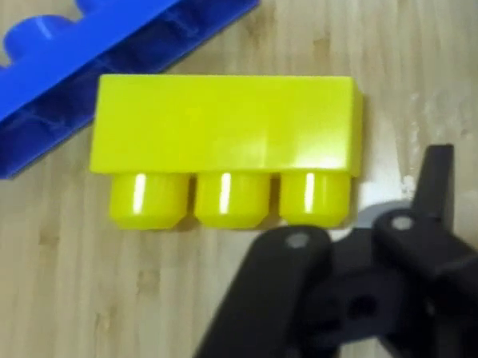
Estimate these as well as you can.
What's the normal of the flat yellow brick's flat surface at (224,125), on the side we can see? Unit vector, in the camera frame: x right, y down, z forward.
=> x=-0.34, y=-0.02, z=-0.94
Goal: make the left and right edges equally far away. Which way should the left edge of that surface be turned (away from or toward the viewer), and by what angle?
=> Turn it toward the viewer by 21 degrees
